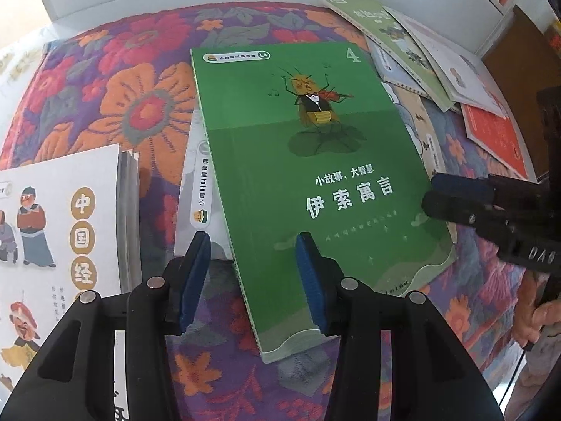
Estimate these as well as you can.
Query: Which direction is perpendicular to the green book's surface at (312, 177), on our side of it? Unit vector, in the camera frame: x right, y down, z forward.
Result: x=0.22, y=-0.23, z=-0.95
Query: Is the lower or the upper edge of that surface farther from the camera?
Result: The upper edge
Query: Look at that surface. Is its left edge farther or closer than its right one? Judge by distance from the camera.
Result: Closer
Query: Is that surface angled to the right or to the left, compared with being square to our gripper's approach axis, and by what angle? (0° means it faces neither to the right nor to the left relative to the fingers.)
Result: To the right by 6°
